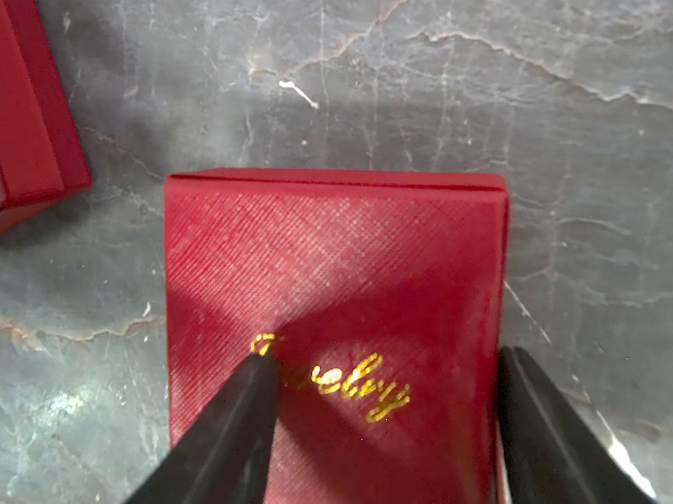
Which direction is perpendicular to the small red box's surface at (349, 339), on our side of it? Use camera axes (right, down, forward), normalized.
x=-0.31, y=0.28, z=-0.91
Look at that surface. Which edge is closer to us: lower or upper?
Upper
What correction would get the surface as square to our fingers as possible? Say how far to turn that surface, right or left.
Turn it right by 12°
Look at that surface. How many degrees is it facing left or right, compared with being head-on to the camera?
Left by 18°
